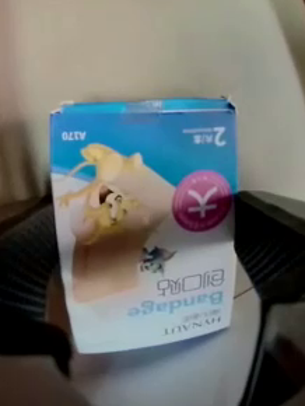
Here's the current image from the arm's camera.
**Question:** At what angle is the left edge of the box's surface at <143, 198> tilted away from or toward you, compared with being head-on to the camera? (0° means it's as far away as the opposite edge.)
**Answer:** 4 degrees toward me

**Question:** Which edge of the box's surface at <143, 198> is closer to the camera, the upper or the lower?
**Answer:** the upper edge

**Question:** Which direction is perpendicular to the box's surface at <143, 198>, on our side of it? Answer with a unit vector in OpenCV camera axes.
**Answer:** (0.10, 0.38, -0.92)

